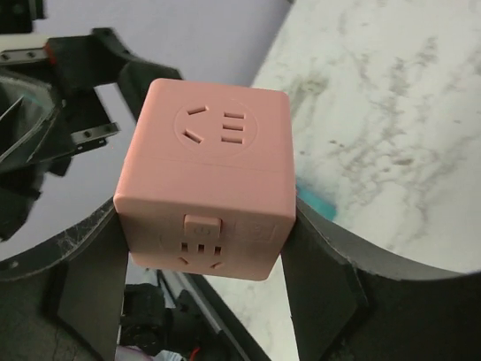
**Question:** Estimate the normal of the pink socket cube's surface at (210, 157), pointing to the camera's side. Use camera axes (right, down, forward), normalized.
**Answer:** [0.11, -0.54, -0.83]

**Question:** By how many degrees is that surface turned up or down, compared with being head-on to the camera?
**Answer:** up by 37°

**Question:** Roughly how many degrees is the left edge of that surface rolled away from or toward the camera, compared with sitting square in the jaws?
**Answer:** toward the camera by 2°

